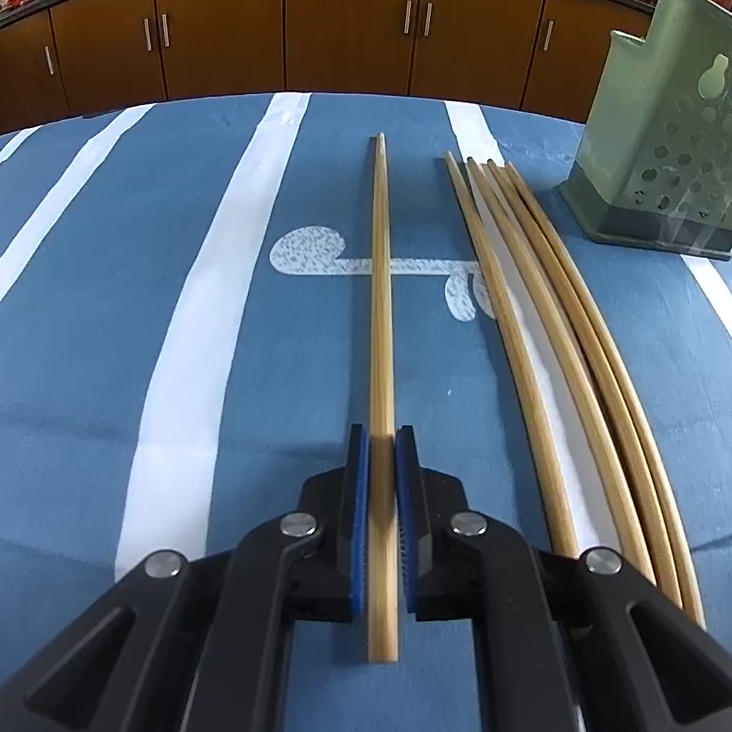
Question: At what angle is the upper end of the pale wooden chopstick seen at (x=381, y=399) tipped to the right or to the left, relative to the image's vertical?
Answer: 0 degrees.

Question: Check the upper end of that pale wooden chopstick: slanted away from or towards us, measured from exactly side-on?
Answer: Away.

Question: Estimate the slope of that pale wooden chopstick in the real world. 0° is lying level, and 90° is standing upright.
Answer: 1 degree.

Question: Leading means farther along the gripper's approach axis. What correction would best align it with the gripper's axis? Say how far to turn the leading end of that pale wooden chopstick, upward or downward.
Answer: Turn it down by 35 degrees.

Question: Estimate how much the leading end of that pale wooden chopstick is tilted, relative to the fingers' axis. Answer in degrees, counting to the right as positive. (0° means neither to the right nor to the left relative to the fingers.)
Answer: 0

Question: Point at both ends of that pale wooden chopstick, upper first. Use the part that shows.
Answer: (x=380, y=133) and (x=383, y=662)

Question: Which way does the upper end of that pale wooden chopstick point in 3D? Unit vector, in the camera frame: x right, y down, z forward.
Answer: x=0.02, y=-0.81, z=0.58

